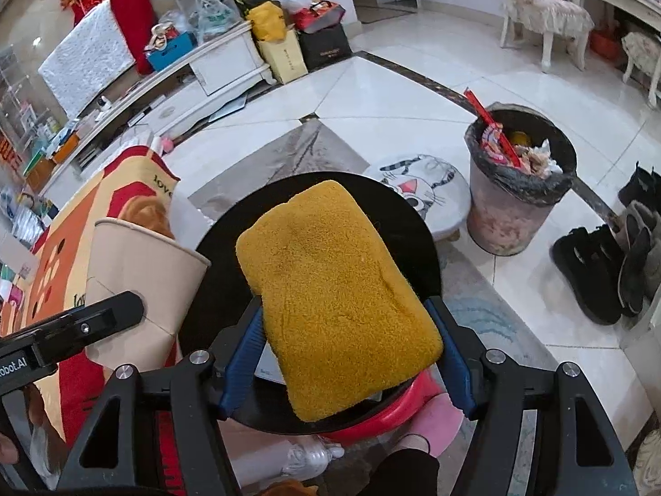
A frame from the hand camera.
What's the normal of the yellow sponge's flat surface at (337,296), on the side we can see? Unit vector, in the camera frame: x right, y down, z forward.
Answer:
x=-0.26, y=-0.44, z=-0.86
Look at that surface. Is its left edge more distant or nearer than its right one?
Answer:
More distant
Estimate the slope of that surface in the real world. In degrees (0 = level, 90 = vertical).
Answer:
5 degrees
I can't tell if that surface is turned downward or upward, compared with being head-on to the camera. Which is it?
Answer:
Upward
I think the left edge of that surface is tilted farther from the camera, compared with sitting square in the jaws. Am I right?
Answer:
Yep
